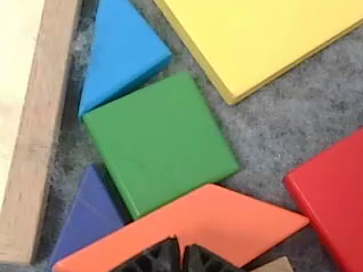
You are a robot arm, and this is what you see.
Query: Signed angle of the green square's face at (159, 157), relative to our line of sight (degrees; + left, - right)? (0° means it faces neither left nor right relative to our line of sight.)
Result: -3
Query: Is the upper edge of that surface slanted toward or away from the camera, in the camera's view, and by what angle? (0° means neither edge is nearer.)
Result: 12 deg away from the camera
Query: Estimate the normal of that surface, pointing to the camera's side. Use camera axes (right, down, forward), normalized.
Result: [0.10, -0.25, -0.96]
